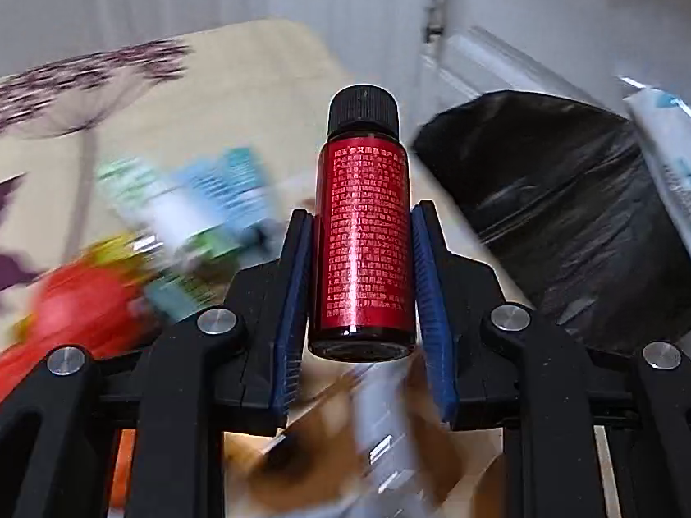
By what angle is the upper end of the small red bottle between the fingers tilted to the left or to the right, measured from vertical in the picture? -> left by 2 deg
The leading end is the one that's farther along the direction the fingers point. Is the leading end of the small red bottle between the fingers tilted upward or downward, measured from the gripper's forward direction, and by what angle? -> up by 30 deg
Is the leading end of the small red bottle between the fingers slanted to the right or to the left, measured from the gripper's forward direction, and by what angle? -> left by 1 deg
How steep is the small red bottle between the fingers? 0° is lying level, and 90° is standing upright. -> 9 deg
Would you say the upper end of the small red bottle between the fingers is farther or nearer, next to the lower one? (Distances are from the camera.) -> farther
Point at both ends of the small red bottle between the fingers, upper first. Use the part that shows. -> <357, 85> and <366, 362>
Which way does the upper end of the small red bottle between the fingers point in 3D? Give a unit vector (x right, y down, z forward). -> x=-0.01, y=-0.89, z=0.45
